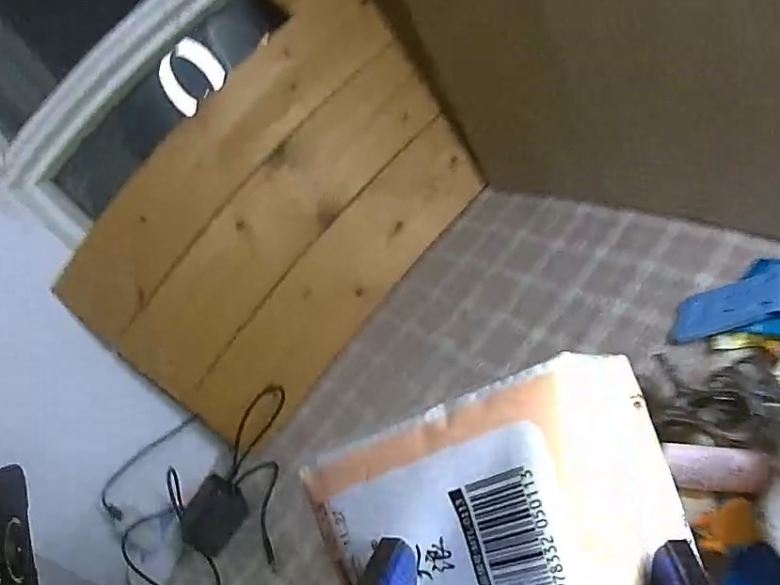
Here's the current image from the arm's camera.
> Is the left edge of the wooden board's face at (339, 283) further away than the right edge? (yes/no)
no
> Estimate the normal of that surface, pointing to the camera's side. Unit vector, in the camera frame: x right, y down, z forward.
[0.25, 0.07, -0.96]
